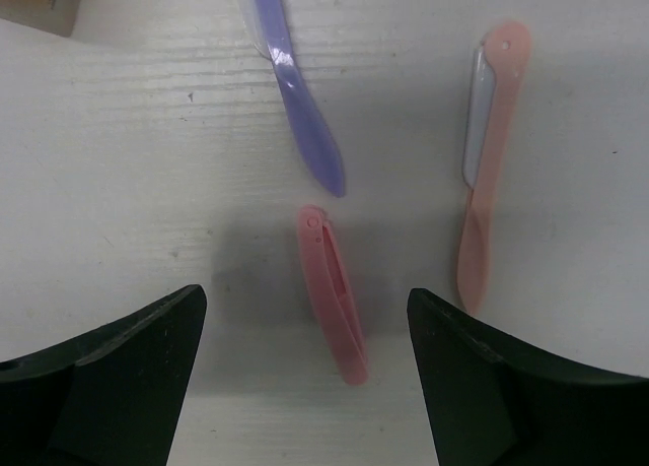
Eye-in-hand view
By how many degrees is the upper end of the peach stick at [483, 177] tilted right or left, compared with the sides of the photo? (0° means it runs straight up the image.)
8° right
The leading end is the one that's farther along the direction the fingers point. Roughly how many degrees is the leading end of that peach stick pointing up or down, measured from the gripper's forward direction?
59° up
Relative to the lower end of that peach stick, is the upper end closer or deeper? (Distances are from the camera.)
closer
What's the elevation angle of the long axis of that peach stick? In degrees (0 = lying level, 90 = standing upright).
0°
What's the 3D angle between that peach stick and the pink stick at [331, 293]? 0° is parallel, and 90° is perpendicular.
14°
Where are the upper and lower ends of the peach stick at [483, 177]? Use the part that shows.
[504, 21] and [465, 314]
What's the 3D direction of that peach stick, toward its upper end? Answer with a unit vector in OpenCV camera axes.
x=0.00, y=-0.95, z=-0.30
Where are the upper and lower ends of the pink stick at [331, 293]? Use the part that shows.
[306, 206] and [356, 385]
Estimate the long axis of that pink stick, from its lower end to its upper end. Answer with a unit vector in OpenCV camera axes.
x=-0.25, y=-0.92, z=-0.29
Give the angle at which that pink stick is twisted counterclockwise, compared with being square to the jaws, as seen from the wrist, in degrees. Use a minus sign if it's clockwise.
17
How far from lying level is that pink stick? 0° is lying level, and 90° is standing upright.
0°
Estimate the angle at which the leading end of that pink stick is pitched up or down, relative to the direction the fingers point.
59° up
